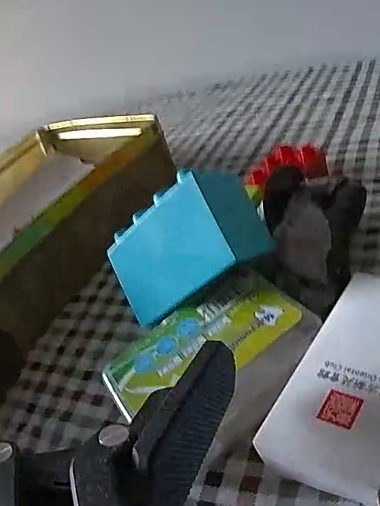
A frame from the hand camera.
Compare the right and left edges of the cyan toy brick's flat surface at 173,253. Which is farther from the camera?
The left edge
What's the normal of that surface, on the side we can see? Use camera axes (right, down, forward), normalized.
x=-0.66, y=0.13, z=-0.74
